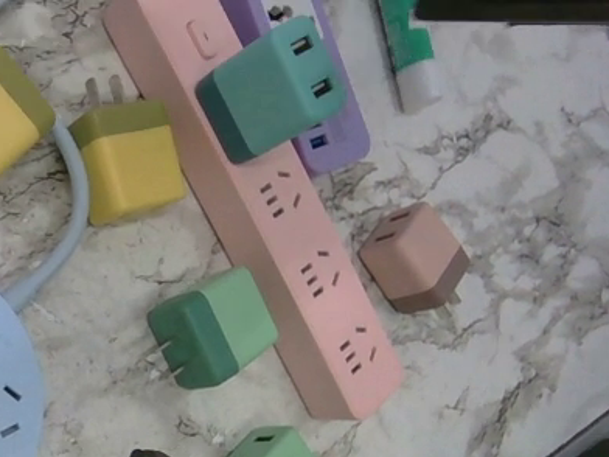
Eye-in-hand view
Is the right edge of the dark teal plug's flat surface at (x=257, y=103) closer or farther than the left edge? Closer.
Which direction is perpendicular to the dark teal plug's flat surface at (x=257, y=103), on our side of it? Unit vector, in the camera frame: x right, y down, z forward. x=-0.51, y=0.38, z=-0.77
